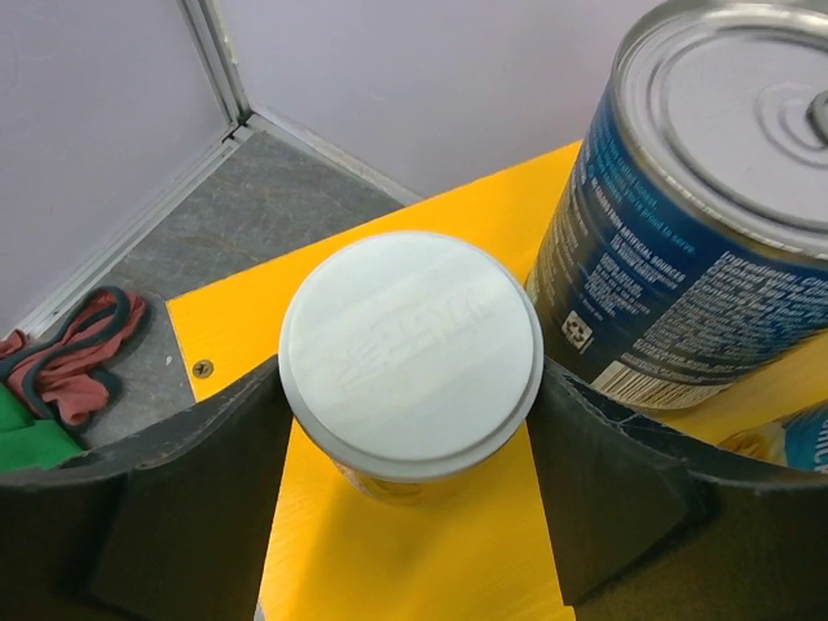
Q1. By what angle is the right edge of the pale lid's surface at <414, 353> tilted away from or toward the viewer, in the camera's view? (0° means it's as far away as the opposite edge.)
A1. Away from the viewer by 1°.

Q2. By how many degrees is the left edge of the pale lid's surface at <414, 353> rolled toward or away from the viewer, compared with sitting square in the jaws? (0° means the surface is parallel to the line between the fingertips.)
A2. Toward the viewer by 1°.

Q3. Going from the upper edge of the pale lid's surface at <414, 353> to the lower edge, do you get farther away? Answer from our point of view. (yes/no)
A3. No.

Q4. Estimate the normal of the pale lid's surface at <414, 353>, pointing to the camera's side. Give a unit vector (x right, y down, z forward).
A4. (0.02, -0.44, -0.90)

